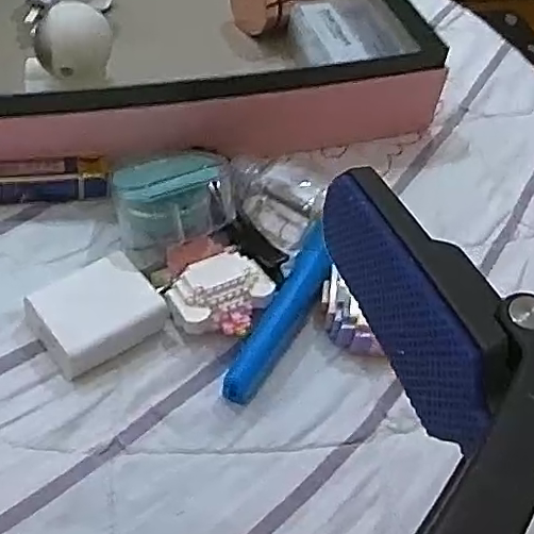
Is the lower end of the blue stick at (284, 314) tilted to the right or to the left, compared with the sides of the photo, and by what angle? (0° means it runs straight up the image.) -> Left by 30°.
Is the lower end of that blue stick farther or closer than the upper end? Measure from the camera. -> Closer.
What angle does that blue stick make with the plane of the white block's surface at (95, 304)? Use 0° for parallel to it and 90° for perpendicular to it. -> 3°.
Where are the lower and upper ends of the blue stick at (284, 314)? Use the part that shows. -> (229, 402) and (334, 222)
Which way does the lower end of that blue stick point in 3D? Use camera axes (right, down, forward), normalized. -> (-0.42, 0.72, -0.55)
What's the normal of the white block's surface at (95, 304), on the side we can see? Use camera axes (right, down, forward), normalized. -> (0.19, -0.58, -0.79)
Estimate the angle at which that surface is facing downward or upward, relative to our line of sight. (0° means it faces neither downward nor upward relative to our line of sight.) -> Up by 32°.
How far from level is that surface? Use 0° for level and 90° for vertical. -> 2°.
